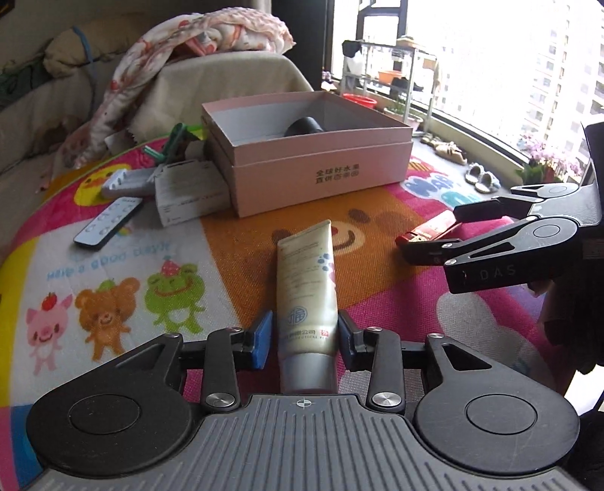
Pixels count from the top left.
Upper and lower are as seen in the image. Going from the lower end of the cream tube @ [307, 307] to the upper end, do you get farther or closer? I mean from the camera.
farther
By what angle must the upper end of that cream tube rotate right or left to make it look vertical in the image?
turn it 1° left
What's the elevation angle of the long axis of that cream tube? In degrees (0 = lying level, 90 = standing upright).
2°
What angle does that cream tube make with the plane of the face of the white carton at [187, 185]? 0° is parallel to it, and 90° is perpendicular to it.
1°
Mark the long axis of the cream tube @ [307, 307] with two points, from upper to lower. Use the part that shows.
[309, 220] and [305, 393]
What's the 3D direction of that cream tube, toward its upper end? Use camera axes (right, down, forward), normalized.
[0.03, -0.69, 0.72]
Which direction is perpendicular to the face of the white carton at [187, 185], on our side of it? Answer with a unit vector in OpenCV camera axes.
[0.07, -0.74, -0.67]
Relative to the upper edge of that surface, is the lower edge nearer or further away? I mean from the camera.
nearer
